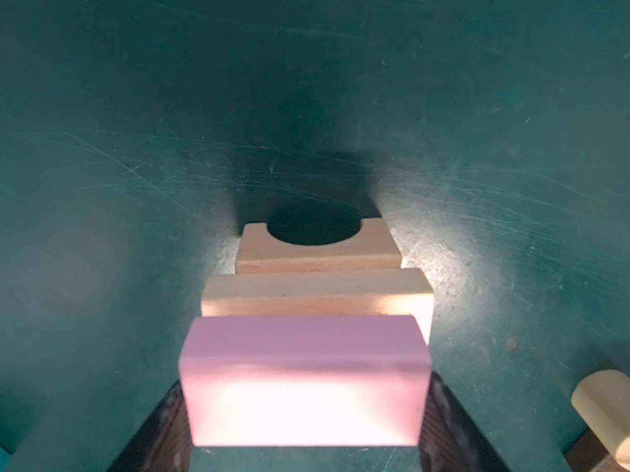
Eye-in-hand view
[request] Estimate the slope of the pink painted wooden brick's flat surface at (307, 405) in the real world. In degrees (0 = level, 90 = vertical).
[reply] 2°
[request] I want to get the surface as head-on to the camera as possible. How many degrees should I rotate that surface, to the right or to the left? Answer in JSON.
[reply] {"turn": "none", "degrees": 0}
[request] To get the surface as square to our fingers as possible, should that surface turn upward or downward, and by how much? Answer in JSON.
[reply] {"turn": "down", "degrees": 6}
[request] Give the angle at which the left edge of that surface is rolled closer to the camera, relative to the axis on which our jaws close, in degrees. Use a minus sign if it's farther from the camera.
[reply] -1
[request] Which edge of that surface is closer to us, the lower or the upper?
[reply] Upper
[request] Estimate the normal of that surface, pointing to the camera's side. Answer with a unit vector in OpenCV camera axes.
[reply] (0.03, 0.47, -0.88)
